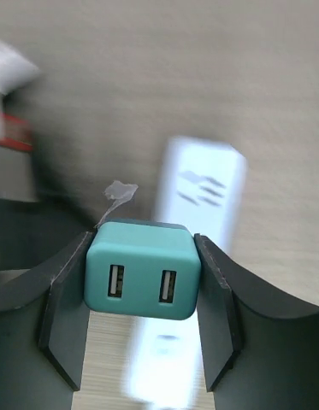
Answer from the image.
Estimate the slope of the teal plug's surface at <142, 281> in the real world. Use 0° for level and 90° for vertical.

10°

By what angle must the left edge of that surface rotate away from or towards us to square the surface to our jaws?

Turn it 1° towards us

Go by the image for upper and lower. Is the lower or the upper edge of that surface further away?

The lower edge

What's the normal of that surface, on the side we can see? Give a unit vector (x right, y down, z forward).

x=0.02, y=0.18, z=-0.98

